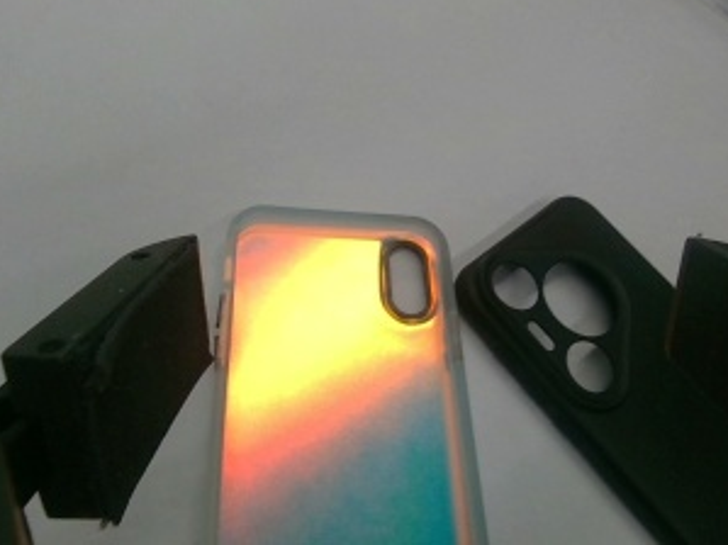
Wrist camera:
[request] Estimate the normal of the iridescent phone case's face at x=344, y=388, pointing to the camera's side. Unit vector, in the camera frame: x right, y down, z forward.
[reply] x=0.20, y=-0.45, z=-0.87
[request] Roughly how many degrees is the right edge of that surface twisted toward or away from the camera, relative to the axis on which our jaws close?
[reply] away from the camera by 13°
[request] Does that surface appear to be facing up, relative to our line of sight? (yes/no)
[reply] yes
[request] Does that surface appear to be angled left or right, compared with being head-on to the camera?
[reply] right
